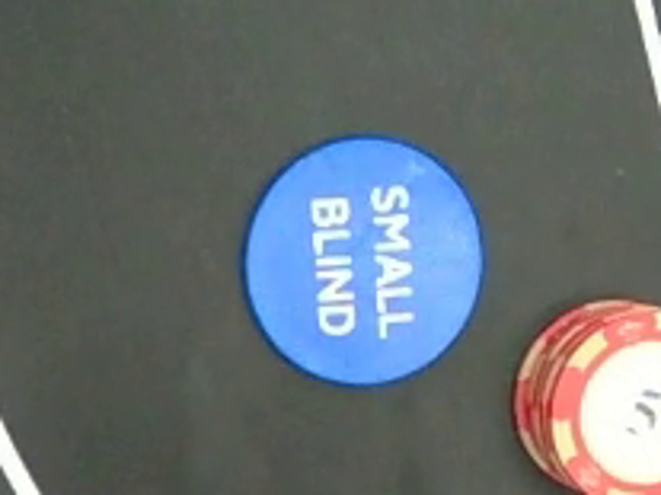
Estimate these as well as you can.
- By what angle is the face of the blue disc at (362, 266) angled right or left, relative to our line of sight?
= Right by 8 degrees
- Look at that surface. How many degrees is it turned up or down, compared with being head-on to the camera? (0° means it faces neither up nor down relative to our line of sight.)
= Up by 3 degrees
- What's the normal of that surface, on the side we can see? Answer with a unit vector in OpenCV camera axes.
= x=0.12, y=-0.06, z=-0.99
